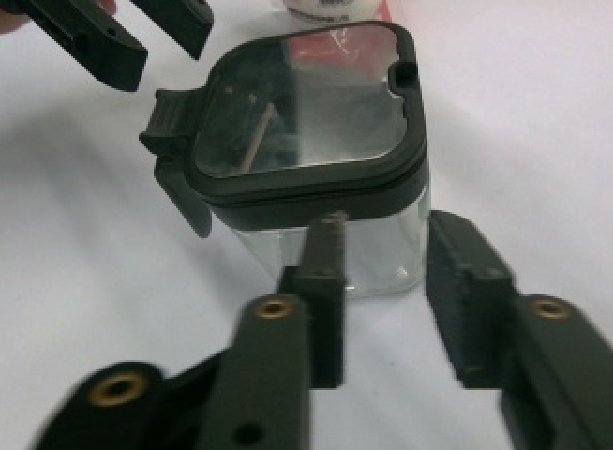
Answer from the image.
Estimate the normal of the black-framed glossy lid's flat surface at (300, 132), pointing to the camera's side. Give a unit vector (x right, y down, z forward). (-0.29, -0.46, -0.84)
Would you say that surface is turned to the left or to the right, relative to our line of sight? left
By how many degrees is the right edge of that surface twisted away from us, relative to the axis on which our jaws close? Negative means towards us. -11
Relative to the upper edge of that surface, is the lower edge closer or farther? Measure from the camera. closer
